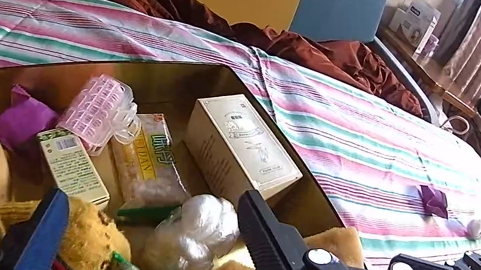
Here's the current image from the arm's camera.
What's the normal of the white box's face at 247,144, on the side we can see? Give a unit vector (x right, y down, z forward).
(0.40, -0.66, -0.64)
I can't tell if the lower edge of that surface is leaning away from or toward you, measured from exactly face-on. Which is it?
toward
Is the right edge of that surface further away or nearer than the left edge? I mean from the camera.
further away
